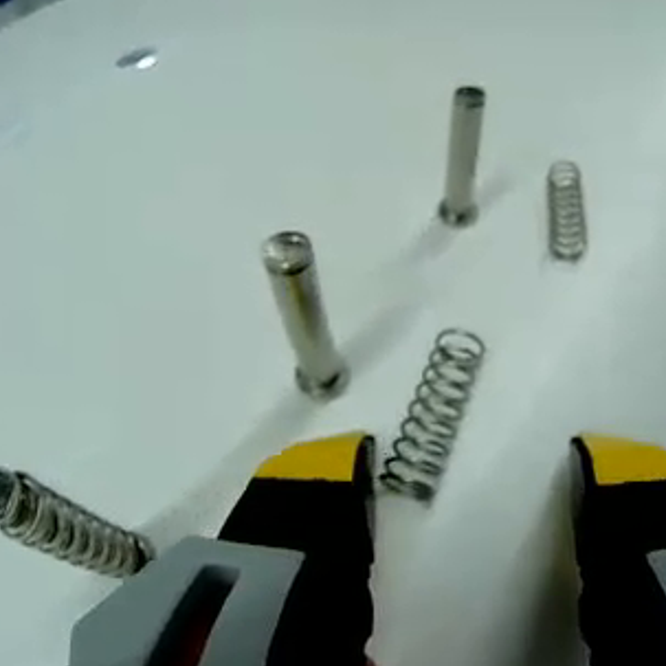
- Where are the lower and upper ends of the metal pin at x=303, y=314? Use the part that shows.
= x=328, y=396 and x=283, y=232
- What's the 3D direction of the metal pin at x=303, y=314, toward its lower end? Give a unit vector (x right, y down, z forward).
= (0.12, 0.57, 0.81)
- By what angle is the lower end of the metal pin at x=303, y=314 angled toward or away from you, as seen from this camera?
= 54° away from me
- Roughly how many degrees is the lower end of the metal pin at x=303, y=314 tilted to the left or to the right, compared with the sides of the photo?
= 15° to the right
